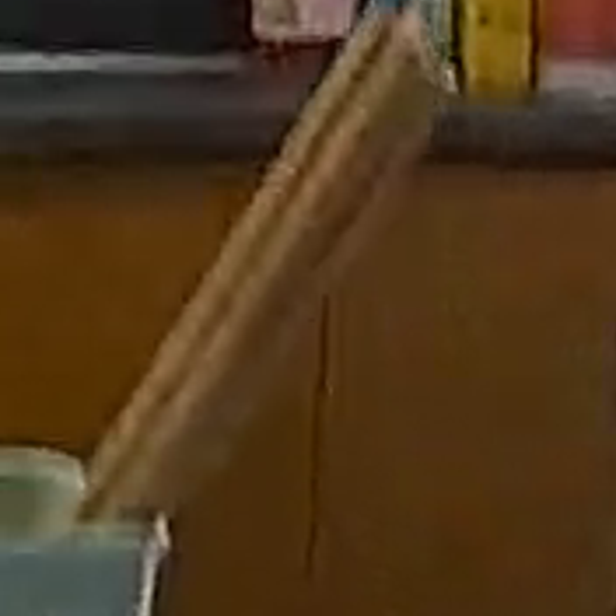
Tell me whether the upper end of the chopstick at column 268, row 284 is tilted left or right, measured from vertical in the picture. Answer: right
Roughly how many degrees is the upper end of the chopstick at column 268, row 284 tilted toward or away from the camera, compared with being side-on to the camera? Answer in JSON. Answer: {"direction": "toward", "degrees": 10}
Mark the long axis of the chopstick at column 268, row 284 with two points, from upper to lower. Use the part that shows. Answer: column 423, row 27 and column 104, row 536
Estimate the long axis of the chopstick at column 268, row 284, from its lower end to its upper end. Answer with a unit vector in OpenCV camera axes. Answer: [0.55, -0.82, -0.16]
